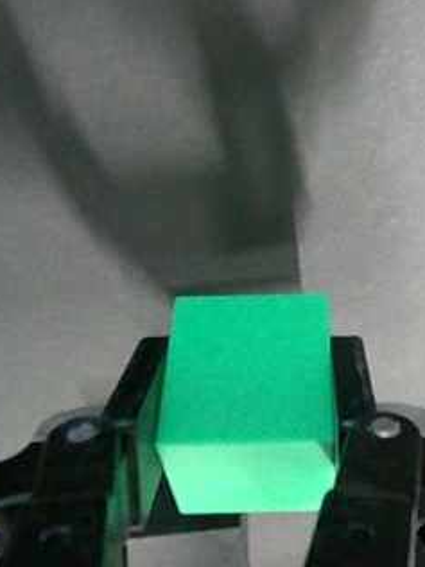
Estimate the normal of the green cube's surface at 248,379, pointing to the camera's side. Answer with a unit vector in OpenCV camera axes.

[-0.09, -0.57, -0.82]

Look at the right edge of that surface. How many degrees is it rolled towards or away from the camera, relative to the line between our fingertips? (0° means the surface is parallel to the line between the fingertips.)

away from the camera by 1 deg

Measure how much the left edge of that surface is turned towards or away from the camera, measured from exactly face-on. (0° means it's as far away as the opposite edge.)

away from the camera by 4 deg

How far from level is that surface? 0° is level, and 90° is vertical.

83 deg

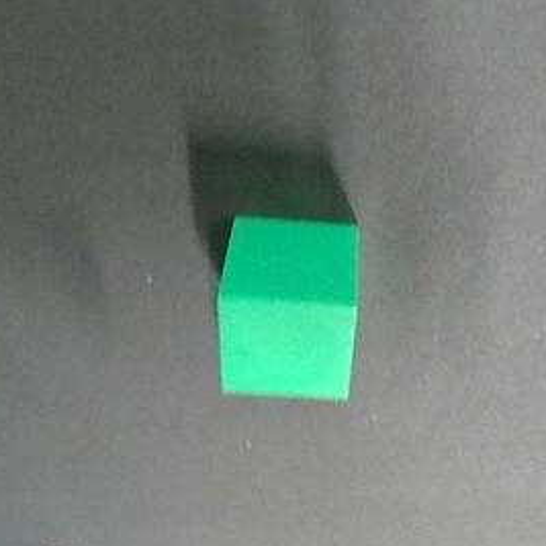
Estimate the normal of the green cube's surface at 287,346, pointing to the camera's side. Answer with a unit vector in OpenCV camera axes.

[-0.13, 0.61, -0.78]

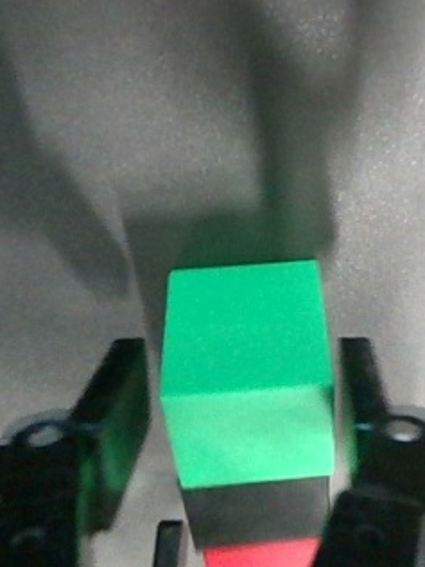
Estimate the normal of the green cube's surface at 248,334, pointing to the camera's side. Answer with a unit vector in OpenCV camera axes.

[-0.07, -0.72, -0.69]

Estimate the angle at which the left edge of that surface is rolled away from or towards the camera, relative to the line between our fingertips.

towards the camera by 1 deg

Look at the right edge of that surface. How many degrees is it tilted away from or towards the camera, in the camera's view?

towards the camera by 3 deg

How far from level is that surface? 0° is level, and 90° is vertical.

85 deg

